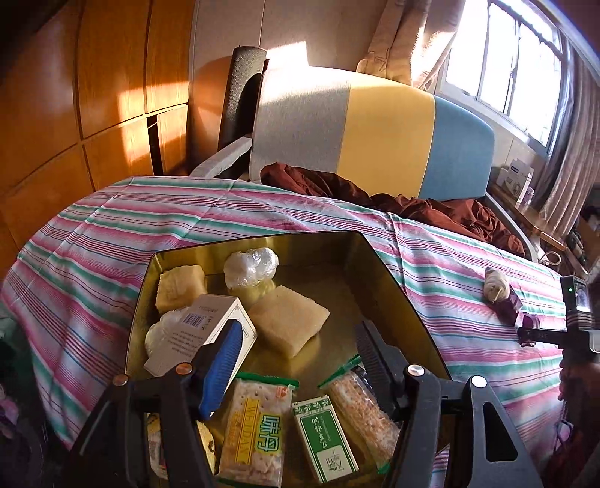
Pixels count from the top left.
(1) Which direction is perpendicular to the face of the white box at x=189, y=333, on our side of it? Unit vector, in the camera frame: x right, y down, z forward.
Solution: x=-0.24, y=-0.84, z=-0.48
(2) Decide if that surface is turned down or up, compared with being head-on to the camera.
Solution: up
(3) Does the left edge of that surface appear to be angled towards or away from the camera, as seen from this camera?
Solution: away
